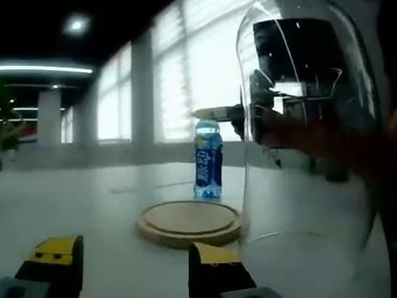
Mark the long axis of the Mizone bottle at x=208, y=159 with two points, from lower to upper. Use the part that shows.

x=207, y=198 and x=207, y=119

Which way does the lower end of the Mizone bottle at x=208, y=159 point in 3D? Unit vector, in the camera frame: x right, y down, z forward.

(0.02, 1.00, 0.02)

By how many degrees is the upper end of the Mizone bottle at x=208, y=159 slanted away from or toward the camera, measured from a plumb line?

Toward by 1 degree

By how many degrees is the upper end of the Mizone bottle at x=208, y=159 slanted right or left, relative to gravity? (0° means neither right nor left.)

0 degrees

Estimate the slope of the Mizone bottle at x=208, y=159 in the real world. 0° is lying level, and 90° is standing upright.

89 degrees

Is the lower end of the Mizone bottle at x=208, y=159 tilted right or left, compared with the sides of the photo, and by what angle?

0 degrees

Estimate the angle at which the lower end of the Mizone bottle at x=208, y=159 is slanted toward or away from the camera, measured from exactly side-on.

Away by 4 degrees

